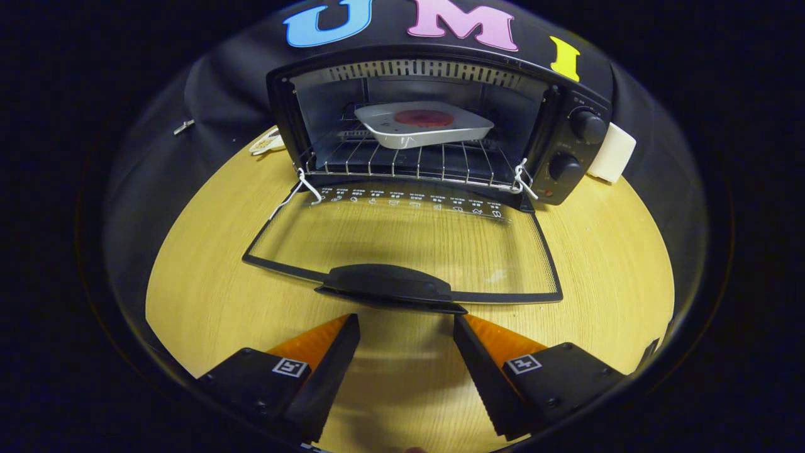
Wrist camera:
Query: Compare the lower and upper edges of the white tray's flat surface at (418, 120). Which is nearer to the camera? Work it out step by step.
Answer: Normal (right, down, forward): (-0.04, -0.57, -0.82)
Result: The lower edge.
